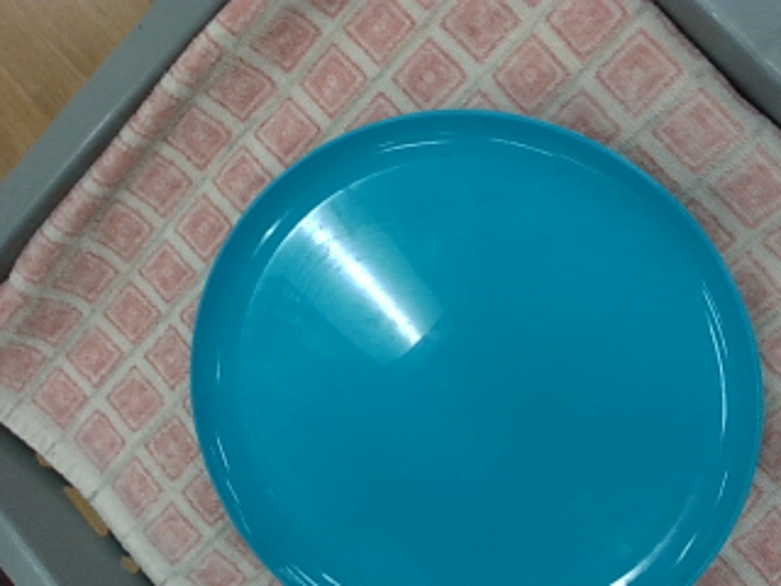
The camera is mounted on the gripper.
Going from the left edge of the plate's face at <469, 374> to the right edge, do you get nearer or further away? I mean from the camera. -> Nearer
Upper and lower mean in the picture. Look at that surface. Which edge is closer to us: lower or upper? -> The upper edge
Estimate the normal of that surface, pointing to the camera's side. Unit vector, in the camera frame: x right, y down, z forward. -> [-0.26, 0.12, -0.96]
